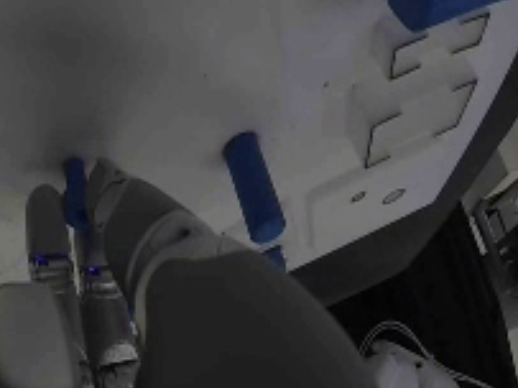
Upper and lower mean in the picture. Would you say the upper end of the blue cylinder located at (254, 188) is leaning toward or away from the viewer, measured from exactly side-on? Away from the viewer
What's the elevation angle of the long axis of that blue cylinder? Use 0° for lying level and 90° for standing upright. 88°
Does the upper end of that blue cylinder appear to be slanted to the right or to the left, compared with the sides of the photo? To the left
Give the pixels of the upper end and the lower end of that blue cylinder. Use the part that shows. (237, 135) and (270, 240)
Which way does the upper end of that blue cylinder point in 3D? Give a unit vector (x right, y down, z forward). [-0.34, -0.86, 0.38]
